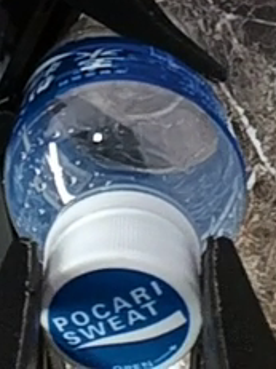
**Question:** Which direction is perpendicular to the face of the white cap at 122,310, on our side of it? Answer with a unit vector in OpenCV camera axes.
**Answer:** [0.02, 0.33, -0.94]

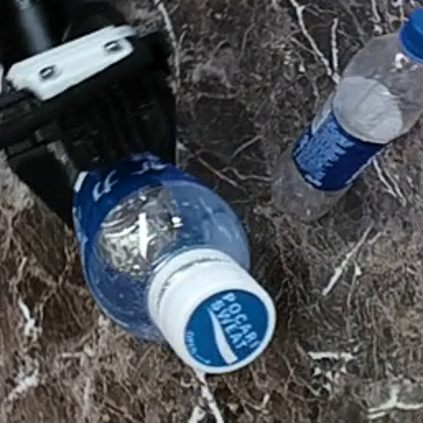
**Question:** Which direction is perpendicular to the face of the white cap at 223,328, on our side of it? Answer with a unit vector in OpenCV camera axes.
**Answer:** [0.38, 0.27, -0.89]

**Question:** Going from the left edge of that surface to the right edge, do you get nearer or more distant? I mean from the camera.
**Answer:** More distant.

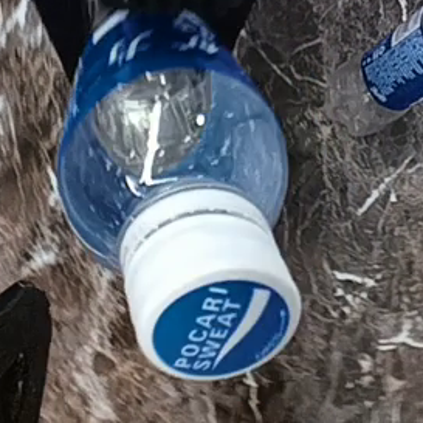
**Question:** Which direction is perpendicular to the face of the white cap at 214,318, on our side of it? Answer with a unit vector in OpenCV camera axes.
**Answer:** [0.22, 0.57, -0.79]

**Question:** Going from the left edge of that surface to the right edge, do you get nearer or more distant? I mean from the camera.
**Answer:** More distant.

